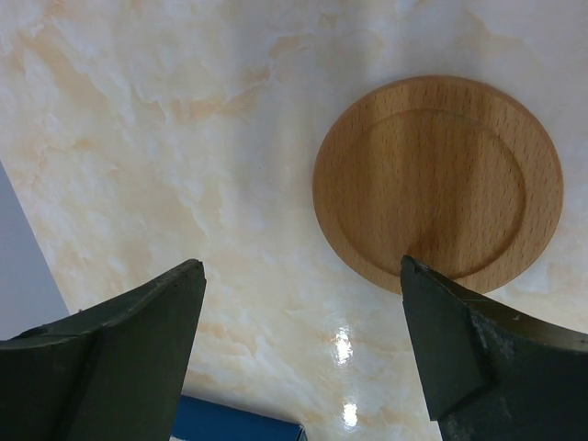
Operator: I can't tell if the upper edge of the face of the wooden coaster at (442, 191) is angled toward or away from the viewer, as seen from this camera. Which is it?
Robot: Toward
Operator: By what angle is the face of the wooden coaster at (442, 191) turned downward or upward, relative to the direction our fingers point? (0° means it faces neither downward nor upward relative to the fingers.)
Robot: Up by 25°
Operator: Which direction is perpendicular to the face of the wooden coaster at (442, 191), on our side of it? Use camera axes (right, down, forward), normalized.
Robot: x=-0.41, y=0.39, z=-0.82
